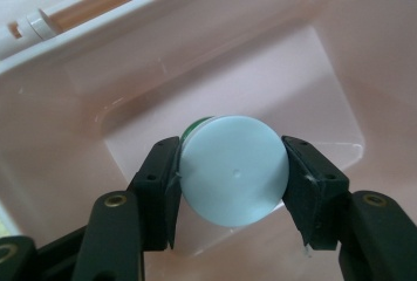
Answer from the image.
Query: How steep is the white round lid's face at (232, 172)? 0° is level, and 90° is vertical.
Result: 3°
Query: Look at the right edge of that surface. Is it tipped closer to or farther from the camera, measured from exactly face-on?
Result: Farther
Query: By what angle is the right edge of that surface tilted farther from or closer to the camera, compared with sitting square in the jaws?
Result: 4° farther
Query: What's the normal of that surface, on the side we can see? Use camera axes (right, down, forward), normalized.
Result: x=0.08, y=0.06, z=-0.99
